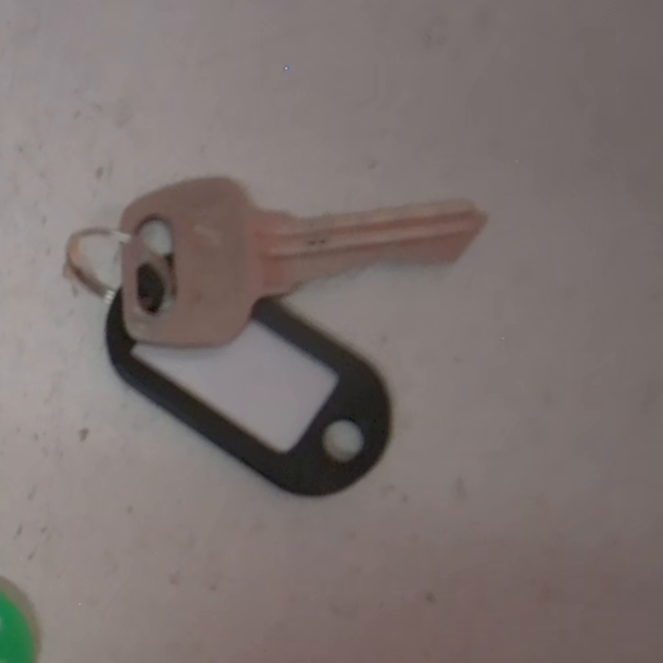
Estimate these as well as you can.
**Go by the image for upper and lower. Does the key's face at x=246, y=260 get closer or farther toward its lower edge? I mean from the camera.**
closer

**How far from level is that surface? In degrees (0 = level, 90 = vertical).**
9 degrees

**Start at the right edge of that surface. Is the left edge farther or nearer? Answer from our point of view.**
nearer

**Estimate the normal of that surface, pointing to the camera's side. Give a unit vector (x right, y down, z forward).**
(0.34, -0.38, -0.86)

